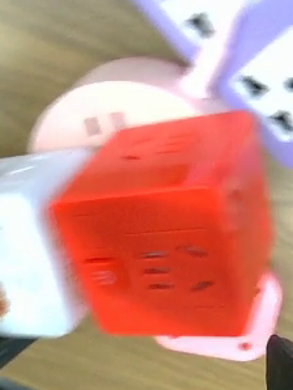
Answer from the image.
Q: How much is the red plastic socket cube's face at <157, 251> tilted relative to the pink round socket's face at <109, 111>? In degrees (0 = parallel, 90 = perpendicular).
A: 8 deg.
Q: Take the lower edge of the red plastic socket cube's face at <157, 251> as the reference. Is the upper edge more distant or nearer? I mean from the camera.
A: Nearer.
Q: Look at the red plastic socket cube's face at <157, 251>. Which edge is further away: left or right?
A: Left.
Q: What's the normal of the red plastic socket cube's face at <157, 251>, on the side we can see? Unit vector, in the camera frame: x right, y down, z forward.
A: x=-0.23, y=0.44, z=-0.87
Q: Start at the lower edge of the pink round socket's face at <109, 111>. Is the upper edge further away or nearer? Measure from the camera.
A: Nearer.
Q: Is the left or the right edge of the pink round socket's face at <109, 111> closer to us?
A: Right.
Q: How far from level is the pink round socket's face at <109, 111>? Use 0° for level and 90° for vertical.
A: 8 deg.
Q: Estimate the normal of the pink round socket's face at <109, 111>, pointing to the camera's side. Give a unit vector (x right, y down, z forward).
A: x=-0.28, y=0.31, z=-0.91
